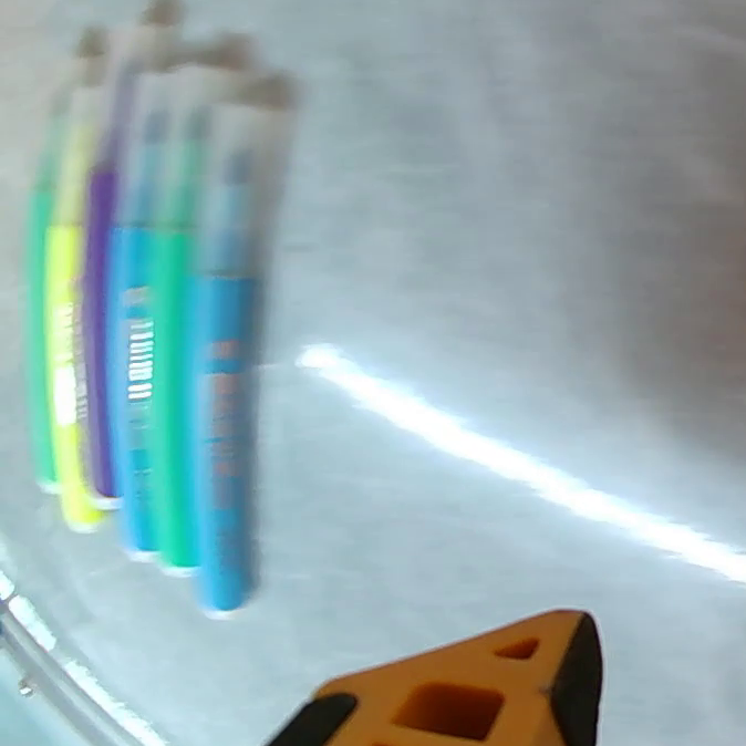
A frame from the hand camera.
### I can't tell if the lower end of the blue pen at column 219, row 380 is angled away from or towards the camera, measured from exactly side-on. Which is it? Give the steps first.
Ends: lower column 231, row 613; upper column 243, row 146
Axis, upper to lower (right, down, forward): [-0.13, 0.92, 0.37]
Result: away from the camera

